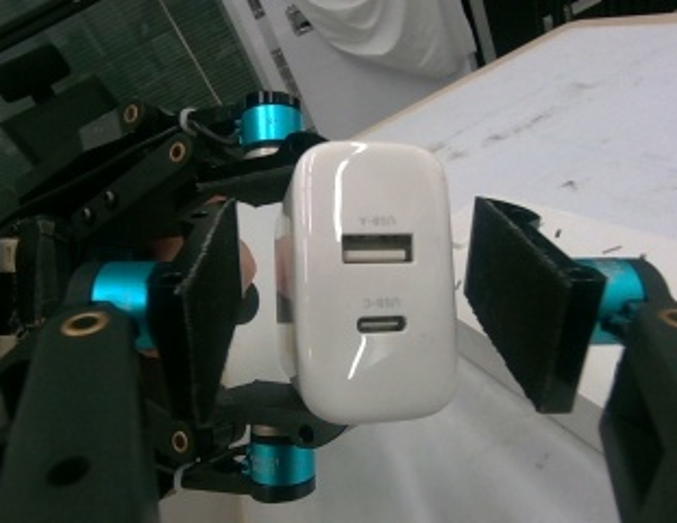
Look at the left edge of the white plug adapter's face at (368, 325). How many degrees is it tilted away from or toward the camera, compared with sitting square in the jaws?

Toward the camera by 11°

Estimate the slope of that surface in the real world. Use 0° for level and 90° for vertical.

67°

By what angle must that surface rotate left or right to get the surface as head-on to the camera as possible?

Turn it left by 18°

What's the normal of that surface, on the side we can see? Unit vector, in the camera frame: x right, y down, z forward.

[0.24, -0.02, -0.97]

